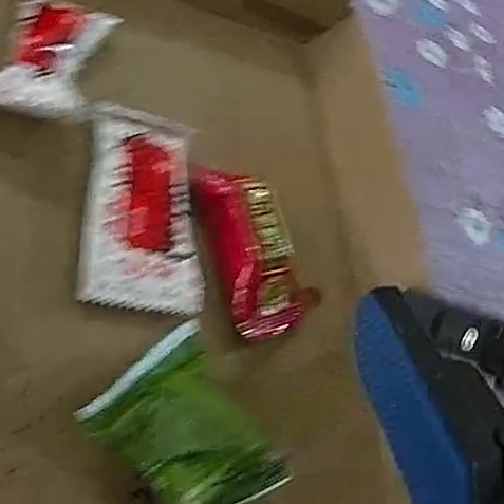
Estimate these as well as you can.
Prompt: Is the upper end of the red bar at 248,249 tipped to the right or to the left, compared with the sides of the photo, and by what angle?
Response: 17 degrees left.

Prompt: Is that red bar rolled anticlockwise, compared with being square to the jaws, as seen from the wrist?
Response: Yes.

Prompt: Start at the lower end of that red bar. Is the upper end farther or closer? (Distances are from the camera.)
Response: Farther.

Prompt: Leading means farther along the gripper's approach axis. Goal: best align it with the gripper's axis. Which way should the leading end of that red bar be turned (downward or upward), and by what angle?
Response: Turn it 53 degrees down.

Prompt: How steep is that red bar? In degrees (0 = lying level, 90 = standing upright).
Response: 2 degrees.

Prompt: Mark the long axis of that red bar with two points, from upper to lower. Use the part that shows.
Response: 221,159 and 275,338

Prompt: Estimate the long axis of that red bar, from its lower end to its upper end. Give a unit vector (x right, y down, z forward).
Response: x=-0.29, y=-0.95, z=0.15

